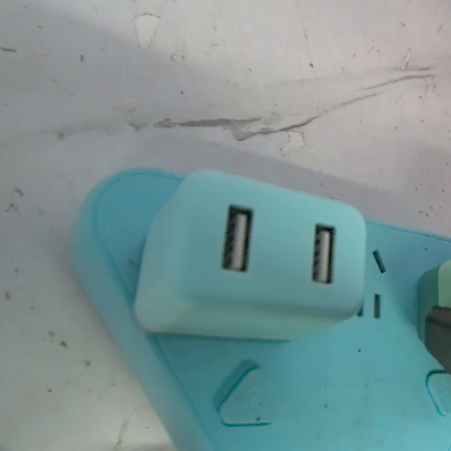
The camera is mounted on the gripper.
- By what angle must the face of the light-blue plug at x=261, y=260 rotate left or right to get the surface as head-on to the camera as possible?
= Turn it 16 degrees left.
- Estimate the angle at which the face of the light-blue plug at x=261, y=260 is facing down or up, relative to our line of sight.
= 6 degrees up.
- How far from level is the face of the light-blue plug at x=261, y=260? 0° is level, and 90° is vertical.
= 4 degrees.
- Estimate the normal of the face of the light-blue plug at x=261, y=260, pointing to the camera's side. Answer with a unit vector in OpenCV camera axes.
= x=0.21, y=-0.16, z=-0.96
